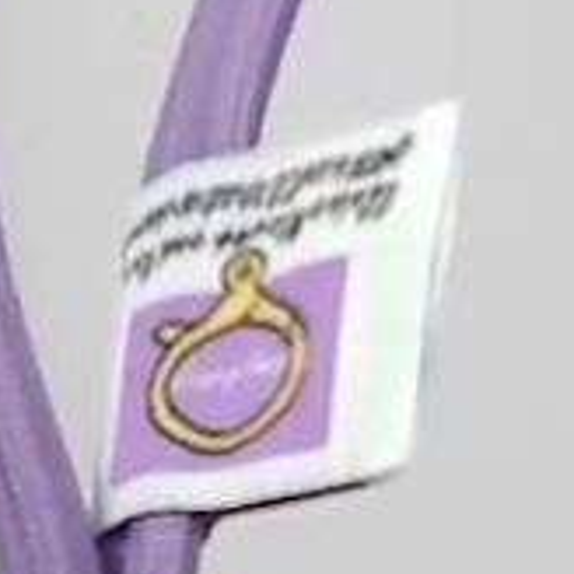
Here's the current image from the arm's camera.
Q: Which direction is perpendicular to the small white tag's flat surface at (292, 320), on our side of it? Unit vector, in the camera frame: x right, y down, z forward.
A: x=-0.45, y=-0.32, z=-0.83
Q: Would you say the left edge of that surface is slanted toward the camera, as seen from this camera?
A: No.
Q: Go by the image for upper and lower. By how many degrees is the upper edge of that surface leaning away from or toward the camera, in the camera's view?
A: 20 degrees away.
